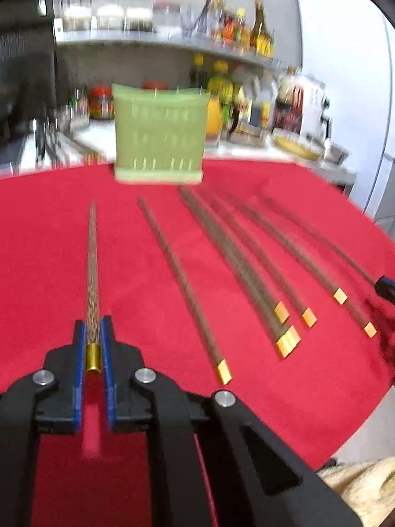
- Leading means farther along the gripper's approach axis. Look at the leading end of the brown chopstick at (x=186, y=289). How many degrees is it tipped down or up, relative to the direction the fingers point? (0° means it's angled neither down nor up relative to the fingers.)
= Up by 27 deg
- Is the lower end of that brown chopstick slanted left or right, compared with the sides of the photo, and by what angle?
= Right by 25 deg
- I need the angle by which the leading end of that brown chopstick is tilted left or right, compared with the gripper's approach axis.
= Left by 7 deg
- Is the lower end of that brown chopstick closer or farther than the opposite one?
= Closer
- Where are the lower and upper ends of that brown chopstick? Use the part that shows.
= (x=226, y=384) and (x=138, y=198)
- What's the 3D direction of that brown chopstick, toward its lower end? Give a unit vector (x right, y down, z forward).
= x=0.40, y=0.67, z=-0.63
